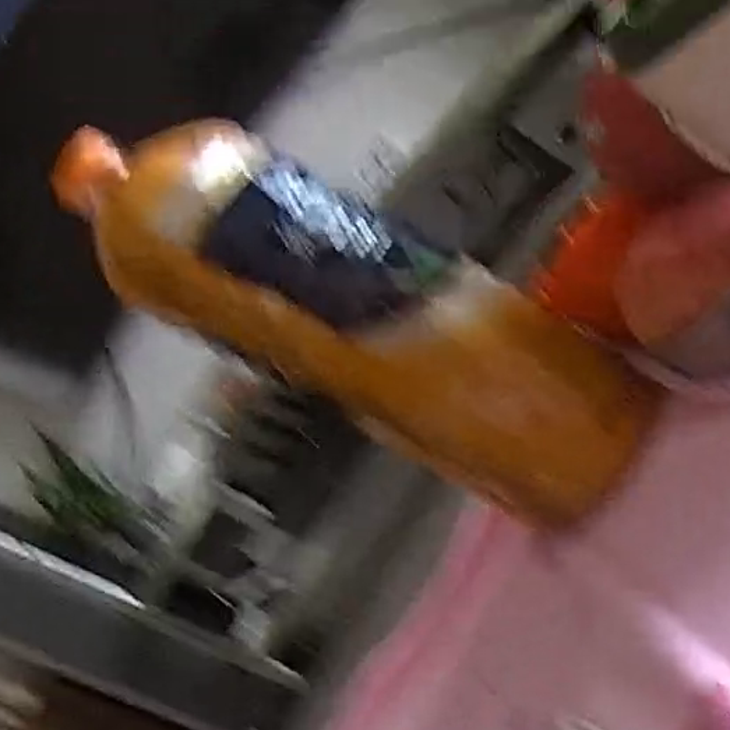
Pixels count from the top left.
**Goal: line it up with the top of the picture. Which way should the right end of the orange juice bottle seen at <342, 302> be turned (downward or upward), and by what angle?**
turn it up by 30°

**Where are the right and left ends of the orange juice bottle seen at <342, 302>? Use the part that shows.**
<621, 477> and <60, 156>

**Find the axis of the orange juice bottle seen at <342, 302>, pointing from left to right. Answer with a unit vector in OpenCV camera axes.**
x=0.84, y=0.53, z=0.04

